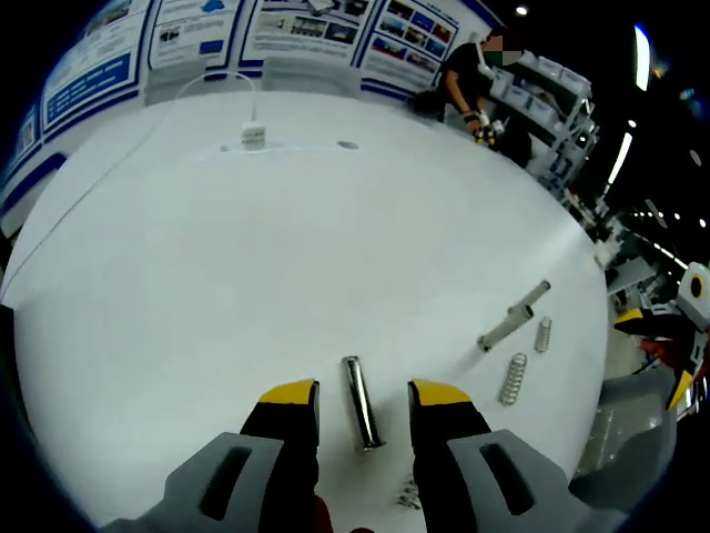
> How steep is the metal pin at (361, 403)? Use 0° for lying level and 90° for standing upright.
2 deg
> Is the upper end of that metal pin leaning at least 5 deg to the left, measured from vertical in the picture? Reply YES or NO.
YES
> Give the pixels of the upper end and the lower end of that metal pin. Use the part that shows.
(350, 356) and (373, 449)
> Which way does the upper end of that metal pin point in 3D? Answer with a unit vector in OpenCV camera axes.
(-0.20, -0.75, 0.63)
